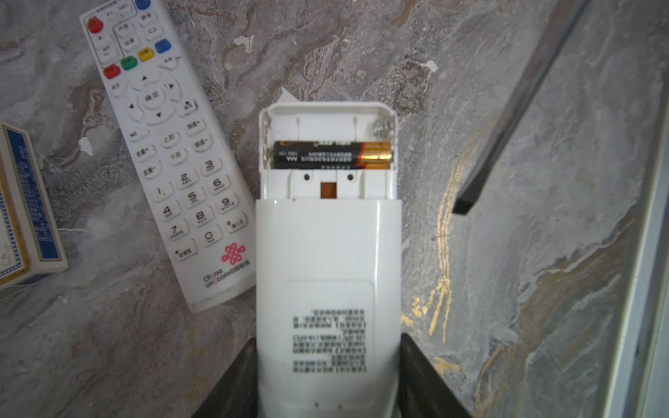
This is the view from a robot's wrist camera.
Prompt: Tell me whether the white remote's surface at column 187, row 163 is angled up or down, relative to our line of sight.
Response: Up

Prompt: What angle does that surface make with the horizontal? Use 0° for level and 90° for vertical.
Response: 2 degrees

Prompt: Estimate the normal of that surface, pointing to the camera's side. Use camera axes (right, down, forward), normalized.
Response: [0.00, -0.18, -0.98]

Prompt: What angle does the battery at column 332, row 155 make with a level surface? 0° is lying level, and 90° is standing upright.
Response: 0 degrees

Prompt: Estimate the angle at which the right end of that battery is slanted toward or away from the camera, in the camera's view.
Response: 1 degree away from the camera

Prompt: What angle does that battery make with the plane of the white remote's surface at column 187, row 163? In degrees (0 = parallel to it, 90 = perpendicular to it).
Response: 2 degrees

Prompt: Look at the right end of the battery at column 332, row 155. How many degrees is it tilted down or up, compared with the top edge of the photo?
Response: 0 degrees

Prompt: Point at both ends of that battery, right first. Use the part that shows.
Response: column 392, row 155 and column 272, row 156

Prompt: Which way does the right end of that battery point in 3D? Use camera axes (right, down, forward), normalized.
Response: [1.00, -0.01, 0.03]

